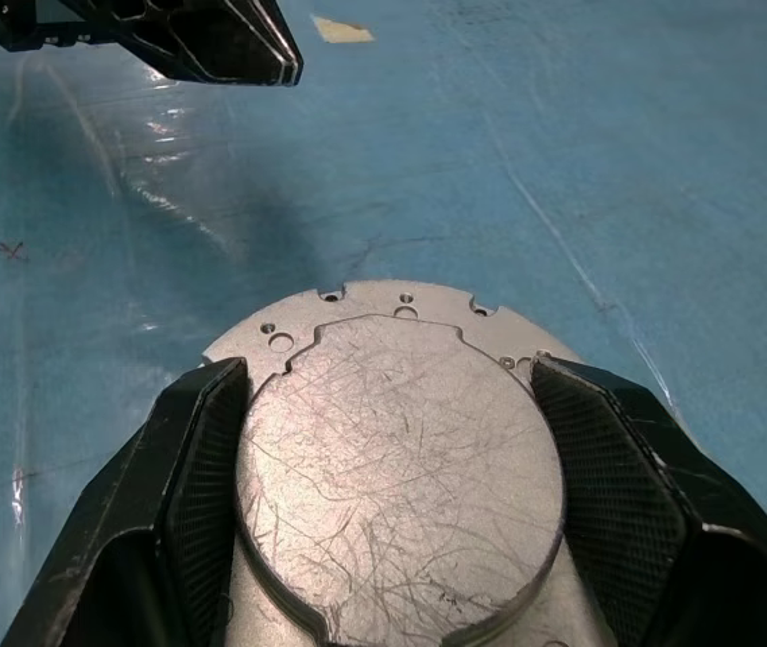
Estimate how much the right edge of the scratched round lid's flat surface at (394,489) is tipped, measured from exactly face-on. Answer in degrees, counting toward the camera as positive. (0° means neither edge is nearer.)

-5

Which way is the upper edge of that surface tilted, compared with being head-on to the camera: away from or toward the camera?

Away.

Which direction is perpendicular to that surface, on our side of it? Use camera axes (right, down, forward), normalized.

x=0.05, y=-0.69, z=-0.72

